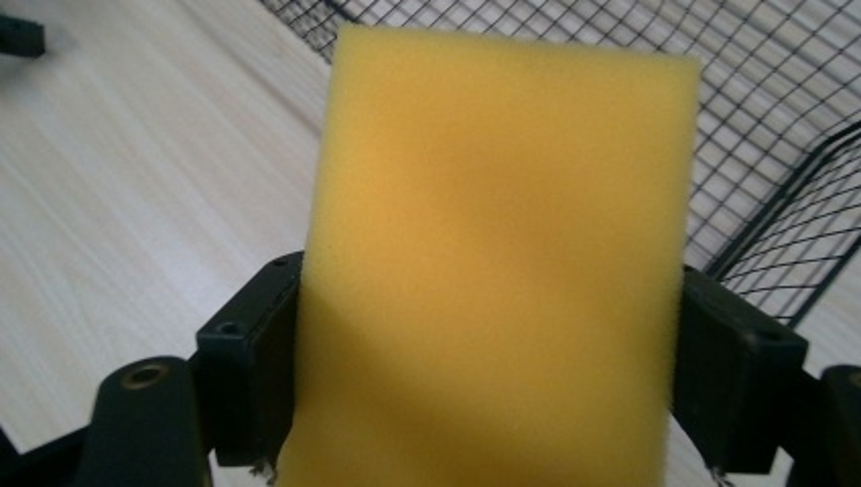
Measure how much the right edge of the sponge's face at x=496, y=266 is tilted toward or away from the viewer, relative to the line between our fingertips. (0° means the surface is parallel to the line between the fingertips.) Toward the viewer by 2 degrees.
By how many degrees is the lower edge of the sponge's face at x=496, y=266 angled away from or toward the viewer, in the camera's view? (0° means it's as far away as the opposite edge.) Away from the viewer by 3 degrees.
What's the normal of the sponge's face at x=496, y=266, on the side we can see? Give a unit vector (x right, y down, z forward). (-0.03, 0.01, -1.00)
